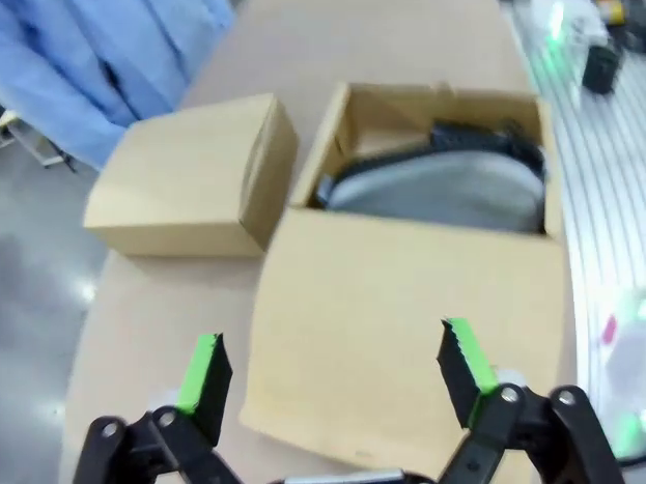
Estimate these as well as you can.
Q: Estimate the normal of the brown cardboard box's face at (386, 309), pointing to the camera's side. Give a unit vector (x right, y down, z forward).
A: x=-0.29, y=-0.40, z=-0.87
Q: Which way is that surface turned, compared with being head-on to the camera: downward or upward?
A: up
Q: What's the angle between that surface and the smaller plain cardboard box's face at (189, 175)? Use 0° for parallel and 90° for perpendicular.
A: 4 degrees
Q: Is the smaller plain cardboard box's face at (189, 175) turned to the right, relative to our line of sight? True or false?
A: false
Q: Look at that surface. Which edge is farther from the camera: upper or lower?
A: upper
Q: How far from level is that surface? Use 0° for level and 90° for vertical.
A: 2 degrees
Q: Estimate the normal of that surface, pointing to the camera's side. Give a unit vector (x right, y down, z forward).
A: x=-0.24, y=-0.45, z=-0.86
